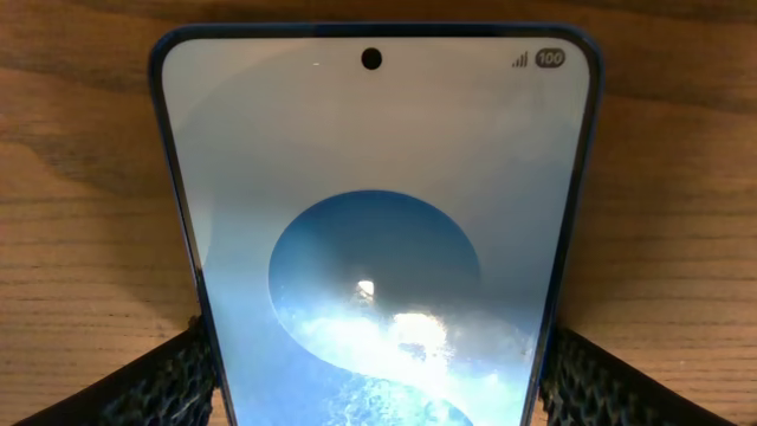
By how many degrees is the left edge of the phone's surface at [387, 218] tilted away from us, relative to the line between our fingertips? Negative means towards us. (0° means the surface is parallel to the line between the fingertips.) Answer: 1
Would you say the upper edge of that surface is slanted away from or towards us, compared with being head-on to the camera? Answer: Towards.
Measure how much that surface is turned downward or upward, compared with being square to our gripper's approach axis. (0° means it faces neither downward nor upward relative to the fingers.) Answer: Up by 5°.
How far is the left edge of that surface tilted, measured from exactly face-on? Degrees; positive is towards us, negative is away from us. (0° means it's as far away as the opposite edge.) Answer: 0
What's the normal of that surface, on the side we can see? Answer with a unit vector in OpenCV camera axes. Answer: [-0.02, 0.36, -0.93]
